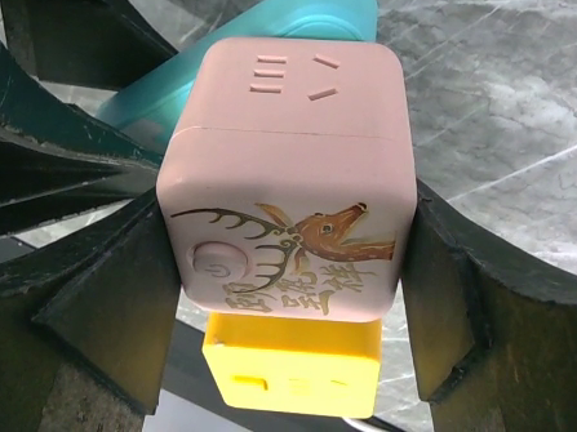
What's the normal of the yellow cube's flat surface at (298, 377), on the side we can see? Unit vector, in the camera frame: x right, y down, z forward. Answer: (-0.18, 0.74, -0.64)
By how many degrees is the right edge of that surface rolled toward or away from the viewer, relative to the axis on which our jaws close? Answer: 8 degrees toward
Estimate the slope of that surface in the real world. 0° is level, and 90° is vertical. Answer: 6 degrees
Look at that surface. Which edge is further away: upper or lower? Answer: Lower
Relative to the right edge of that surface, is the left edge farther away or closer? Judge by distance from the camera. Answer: Farther away
